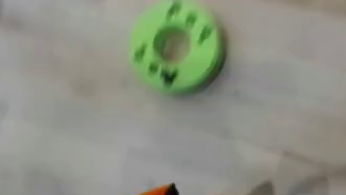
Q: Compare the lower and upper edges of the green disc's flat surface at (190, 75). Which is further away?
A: The upper edge.
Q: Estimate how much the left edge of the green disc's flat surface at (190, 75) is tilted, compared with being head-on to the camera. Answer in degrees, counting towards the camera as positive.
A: -22
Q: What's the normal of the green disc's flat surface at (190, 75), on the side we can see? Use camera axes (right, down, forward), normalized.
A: [-0.40, -0.23, -0.89]
